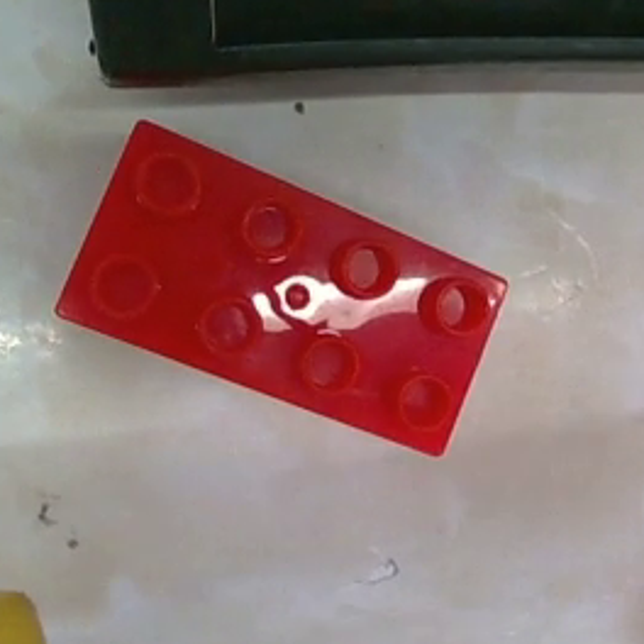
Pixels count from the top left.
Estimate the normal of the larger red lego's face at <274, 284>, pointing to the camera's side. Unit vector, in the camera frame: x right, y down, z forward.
x=0.16, y=0.01, z=-0.99
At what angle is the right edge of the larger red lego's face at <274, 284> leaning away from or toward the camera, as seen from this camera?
away from the camera by 7 deg
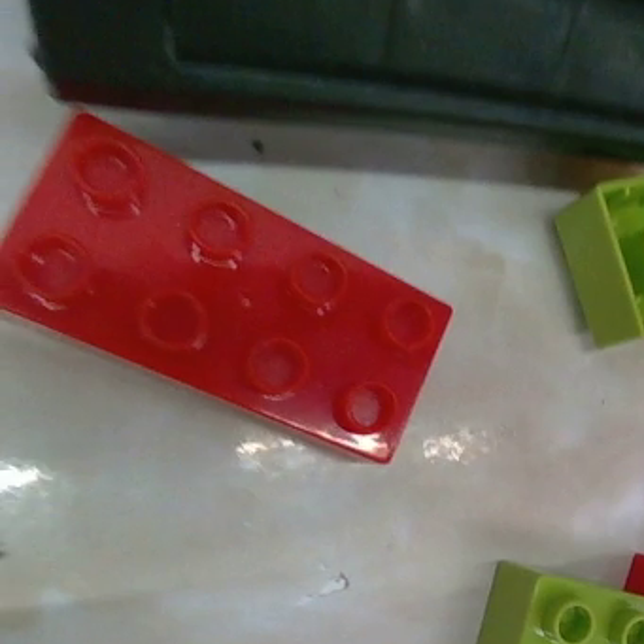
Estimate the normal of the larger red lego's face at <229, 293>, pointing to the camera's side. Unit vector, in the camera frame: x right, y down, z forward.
x=0.18, y=-0.15, z=-0.97
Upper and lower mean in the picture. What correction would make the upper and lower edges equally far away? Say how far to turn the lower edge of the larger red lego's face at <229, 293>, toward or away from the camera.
turn it away from the camera by 11 deg
